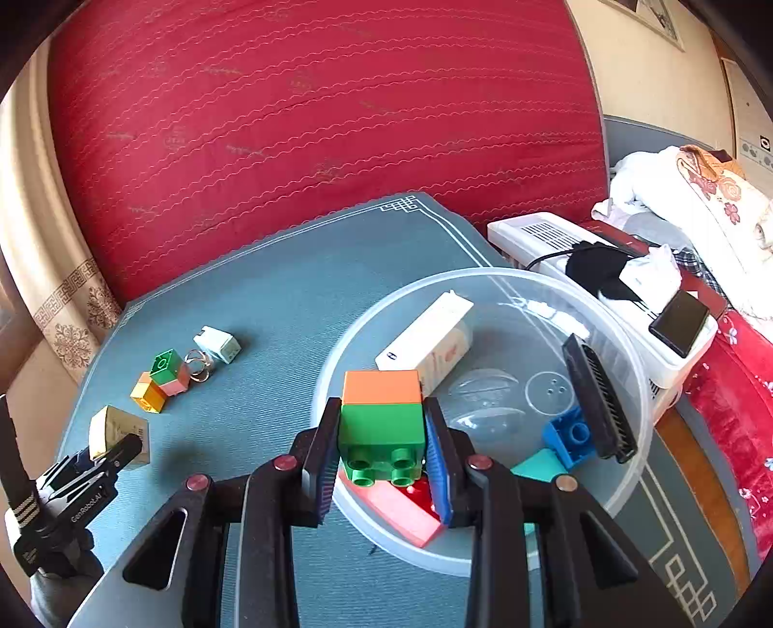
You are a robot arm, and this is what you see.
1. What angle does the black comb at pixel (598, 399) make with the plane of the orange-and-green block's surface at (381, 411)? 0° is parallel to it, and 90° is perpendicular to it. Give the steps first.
Ends: upper (569, 336); lower (620, 464)
Axis, lower to upper (right, down, forward): (0.14, -0.55, 0.82)
Other normal: (-0.01, -0.76, -0.65)
Result: 7 degrees
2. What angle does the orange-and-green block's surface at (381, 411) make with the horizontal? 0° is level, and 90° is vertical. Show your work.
Normal (right, down, forward): (-0.01, -0.76, -0.65)
Up: (-0.21, -0.75, -0.62)
Result: 11 degrees
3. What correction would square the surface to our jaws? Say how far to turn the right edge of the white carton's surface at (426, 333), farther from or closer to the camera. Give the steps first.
Normal (right, down, forward): (-0.21, -0.71, -0.68)
Line between the fingertips: (1.00, 0.00, 0.02)
Result: turn it 13 degrees farther from the camera
